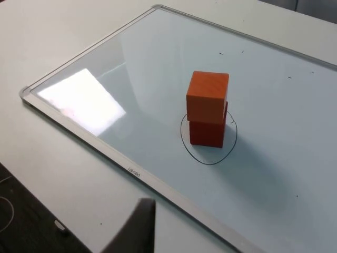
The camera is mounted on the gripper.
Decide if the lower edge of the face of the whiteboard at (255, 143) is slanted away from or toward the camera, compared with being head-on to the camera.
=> toward
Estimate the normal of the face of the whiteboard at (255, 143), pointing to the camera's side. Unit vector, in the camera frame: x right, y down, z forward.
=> [-0.06, -0.68, -0.73]
